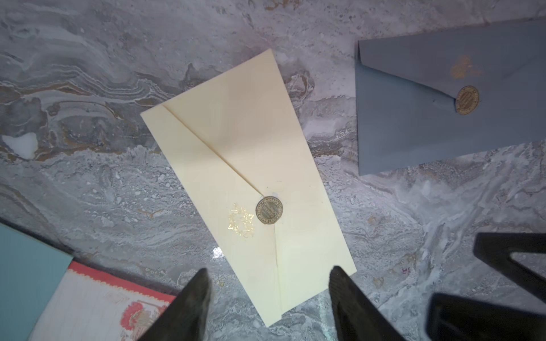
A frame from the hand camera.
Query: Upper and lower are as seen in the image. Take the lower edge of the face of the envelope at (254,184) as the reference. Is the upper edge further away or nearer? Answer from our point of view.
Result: nearer
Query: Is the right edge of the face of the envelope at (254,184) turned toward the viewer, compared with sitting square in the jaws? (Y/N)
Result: N
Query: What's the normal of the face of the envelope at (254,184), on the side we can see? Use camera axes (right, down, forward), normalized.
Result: (0.16, 0.22, -0.96)
